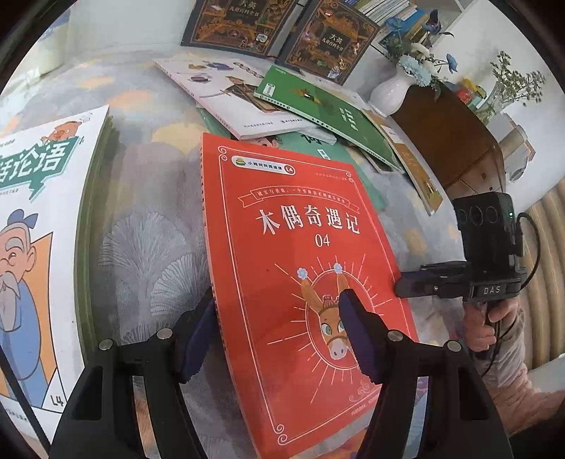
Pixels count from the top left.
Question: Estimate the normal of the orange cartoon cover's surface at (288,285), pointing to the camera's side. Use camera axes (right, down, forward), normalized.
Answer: [0.46, -0.44, -0.77]

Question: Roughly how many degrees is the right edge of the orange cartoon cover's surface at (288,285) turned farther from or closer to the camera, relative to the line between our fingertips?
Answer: 26 degrees farther from the camera

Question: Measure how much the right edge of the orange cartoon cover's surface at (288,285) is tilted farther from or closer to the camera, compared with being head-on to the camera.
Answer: 30 degrees farther from the camera

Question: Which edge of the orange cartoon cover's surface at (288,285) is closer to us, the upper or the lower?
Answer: the lower edge

